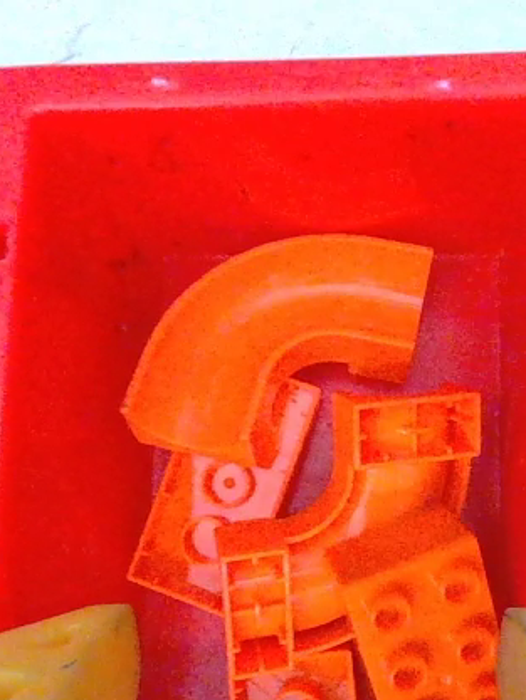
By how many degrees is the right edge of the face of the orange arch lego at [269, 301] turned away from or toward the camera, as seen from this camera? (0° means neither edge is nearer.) Toward by 1°
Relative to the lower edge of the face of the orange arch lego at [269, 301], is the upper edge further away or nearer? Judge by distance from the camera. Further away
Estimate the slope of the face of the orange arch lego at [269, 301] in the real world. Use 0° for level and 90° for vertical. 10°
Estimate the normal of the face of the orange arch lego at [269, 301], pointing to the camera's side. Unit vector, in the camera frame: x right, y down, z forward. (-0.02, -0.10, -0.99)
